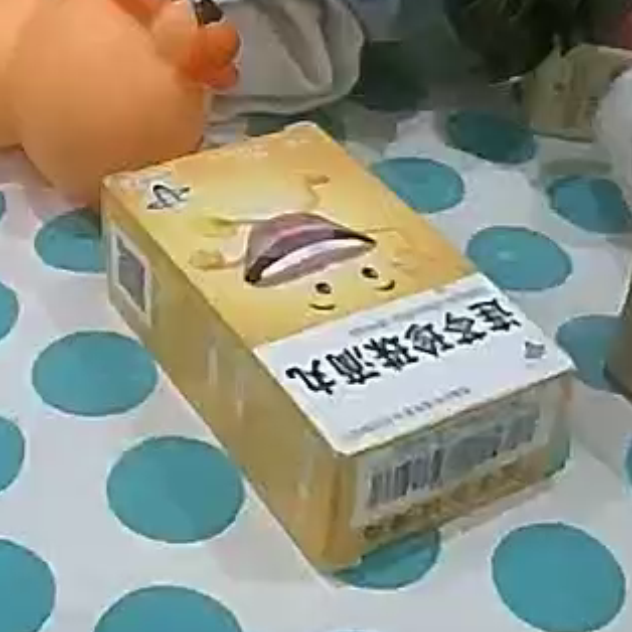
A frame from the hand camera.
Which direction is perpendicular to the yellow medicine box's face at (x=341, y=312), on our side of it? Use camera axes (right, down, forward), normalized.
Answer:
(0.09, -0.76, -0.64)
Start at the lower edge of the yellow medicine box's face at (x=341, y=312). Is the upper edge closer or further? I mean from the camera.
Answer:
Further.
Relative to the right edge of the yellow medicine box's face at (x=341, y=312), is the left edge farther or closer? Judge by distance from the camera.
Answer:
Closer.
